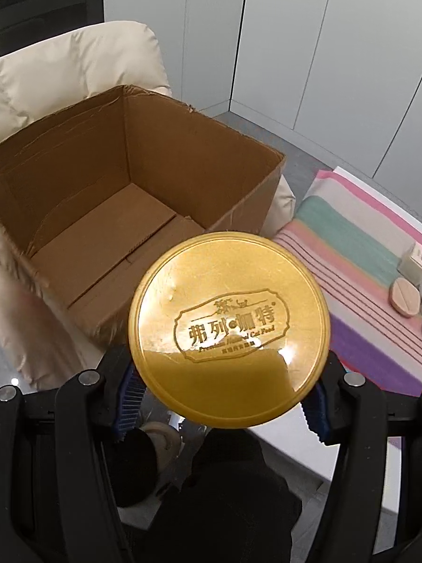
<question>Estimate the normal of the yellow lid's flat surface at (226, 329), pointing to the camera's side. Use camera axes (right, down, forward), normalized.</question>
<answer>[-0.03, -0.27, -0.96]</answer>
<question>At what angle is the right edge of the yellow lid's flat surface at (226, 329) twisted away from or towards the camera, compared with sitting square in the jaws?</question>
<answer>0 deg.</answer>
